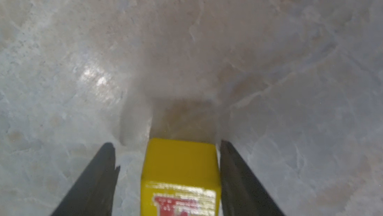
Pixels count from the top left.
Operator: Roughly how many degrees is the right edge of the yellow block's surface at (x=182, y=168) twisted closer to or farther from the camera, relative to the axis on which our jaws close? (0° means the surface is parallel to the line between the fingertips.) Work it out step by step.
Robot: Normal (right, down, forward): (0.09, -0.61, -0.79)
Line between the fingertips: (1.00, -0.02, 0.09)
Result: 2 deg farther
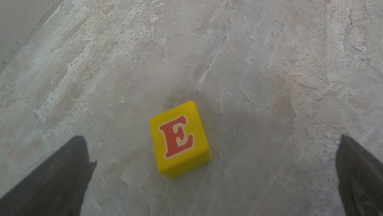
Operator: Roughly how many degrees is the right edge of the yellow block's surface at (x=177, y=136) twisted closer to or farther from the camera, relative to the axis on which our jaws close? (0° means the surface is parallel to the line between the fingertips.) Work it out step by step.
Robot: Normal (right, down, forward): (-0.15, -0.37, -0.92)
Line between the fingertips: (1.00, 0.01, -0.08)
Result: 5 deg closer
